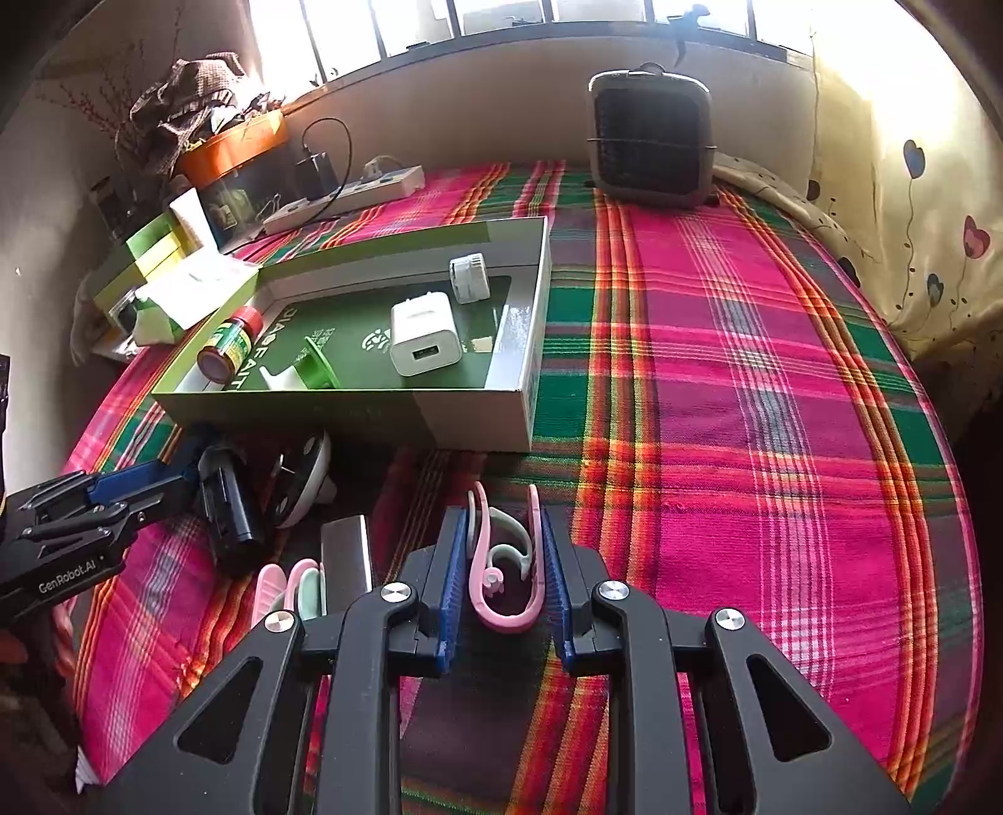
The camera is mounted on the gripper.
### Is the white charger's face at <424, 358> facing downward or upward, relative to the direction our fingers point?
Down

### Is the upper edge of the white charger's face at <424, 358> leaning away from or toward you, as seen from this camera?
Toward

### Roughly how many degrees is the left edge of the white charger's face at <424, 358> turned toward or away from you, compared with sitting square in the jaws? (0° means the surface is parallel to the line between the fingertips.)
Toward by 13 degrees

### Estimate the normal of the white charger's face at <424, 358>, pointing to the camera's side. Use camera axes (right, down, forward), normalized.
(0.23, 0.68, -0.70)

